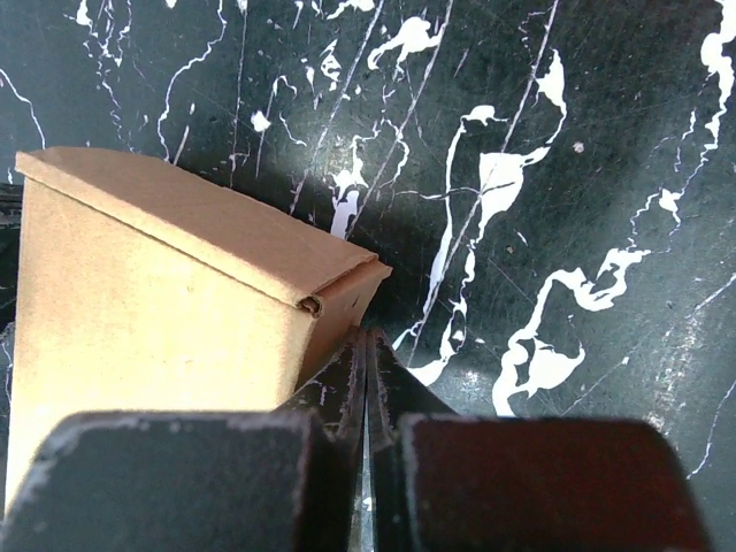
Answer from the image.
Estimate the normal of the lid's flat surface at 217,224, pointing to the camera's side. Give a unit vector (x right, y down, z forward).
(0.34, -0.88, -0.35)
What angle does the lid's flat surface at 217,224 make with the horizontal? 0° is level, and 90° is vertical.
89 deg
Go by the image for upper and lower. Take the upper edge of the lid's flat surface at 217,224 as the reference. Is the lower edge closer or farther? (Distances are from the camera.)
closer
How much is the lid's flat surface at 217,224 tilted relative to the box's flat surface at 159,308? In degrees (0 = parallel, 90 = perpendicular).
90 deg
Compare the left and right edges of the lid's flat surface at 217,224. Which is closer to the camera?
the left edge
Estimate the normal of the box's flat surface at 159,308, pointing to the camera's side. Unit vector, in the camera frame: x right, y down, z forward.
(-0.32, 0.24, -0.92)
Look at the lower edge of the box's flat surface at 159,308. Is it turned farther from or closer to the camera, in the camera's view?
farther from the camera
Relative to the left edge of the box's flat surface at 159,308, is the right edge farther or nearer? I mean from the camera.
nearer
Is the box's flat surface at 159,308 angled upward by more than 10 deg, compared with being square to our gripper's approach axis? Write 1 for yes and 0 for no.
1
